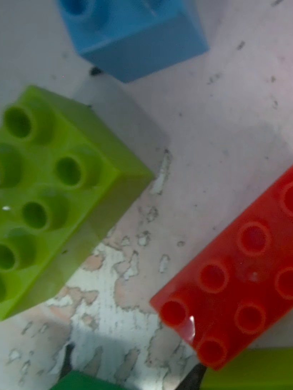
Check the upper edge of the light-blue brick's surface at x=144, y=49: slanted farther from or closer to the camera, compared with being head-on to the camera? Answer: Closer.
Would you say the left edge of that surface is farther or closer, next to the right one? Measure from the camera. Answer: Closer.
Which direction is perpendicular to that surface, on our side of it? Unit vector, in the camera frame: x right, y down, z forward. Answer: x=0.29, y=0.95, z=-0.15
